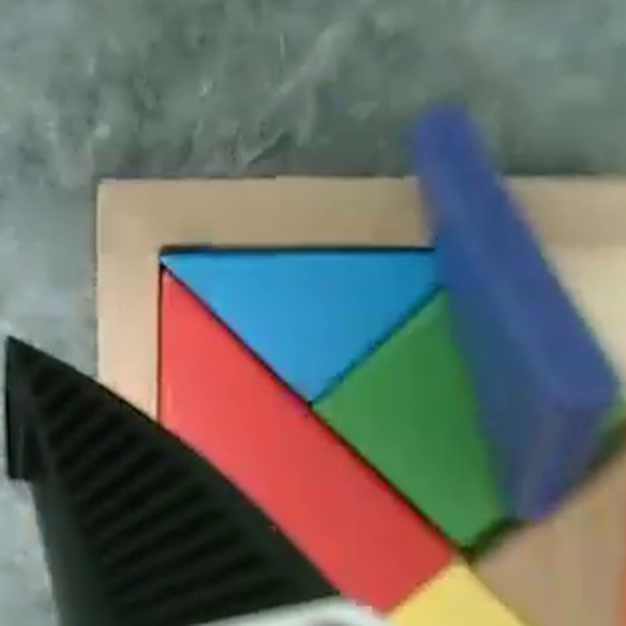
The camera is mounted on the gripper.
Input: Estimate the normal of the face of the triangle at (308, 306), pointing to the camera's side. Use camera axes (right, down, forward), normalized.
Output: (0.19, 0.21, -0.96)
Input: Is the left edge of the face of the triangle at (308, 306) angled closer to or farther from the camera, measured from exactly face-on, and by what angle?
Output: Closer by 11 deg.
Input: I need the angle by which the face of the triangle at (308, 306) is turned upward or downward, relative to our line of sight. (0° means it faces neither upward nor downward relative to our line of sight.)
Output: Down by 12 deg.
